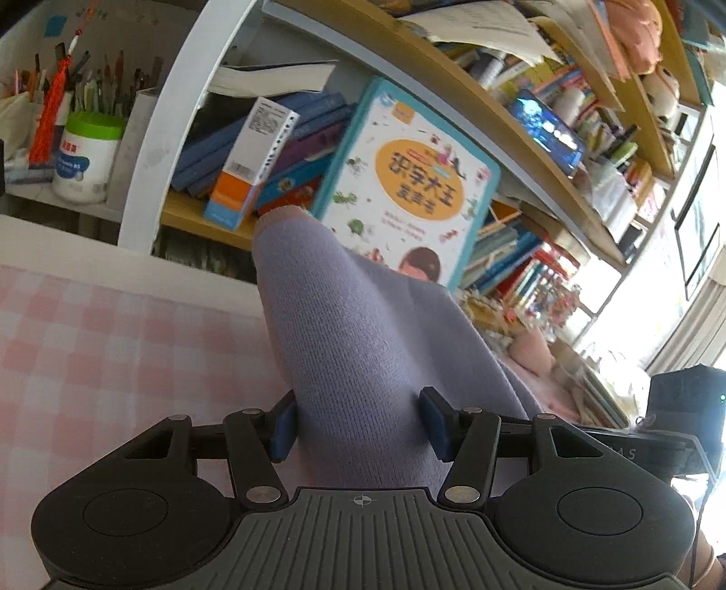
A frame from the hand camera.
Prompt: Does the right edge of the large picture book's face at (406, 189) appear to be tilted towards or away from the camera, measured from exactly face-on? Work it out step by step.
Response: Normal (right, down, forward): (0.45, 0.29, -0.85)
Result: away

